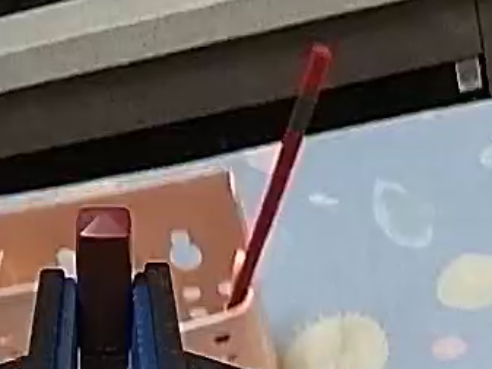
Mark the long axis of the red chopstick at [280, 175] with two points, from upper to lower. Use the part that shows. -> [325, 43] and [231, 307]
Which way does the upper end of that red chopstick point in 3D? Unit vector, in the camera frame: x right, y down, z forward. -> [0.30, -0.87, -0.39]
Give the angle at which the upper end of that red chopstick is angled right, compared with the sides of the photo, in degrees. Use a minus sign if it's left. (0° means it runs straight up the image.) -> 20
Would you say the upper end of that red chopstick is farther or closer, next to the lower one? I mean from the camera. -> Closer.
